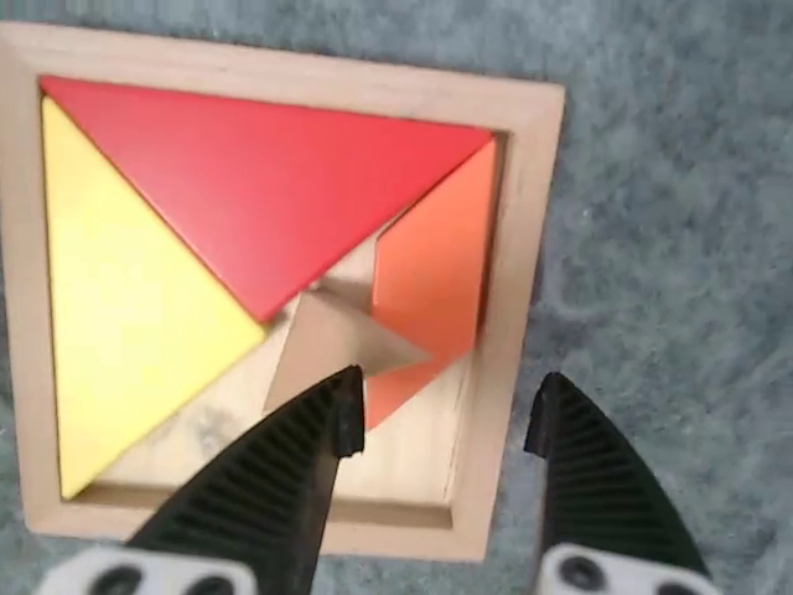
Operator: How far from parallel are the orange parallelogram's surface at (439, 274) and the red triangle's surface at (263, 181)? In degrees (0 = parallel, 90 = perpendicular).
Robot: 2°
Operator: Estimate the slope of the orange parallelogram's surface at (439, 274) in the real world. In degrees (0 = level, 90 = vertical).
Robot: 4°
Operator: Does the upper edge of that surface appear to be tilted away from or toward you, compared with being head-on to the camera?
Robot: toward
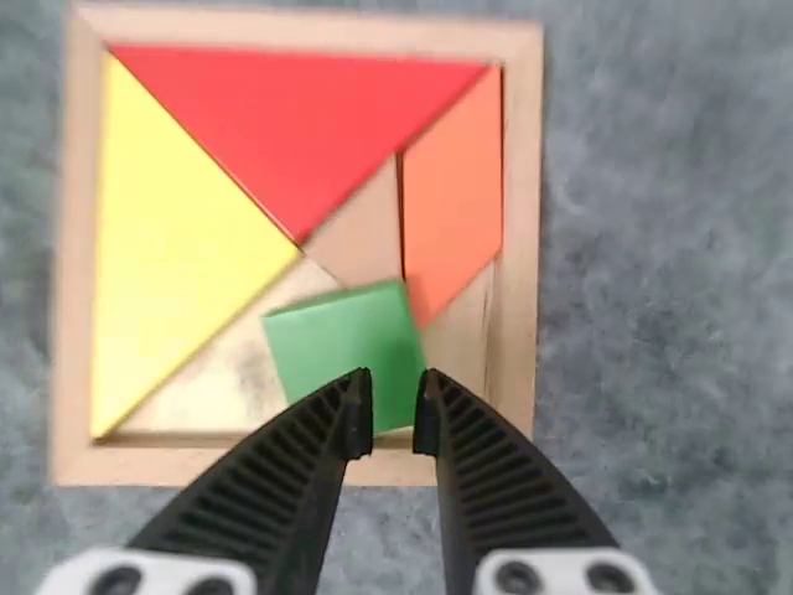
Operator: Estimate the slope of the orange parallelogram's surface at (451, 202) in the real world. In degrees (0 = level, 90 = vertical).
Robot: 6°
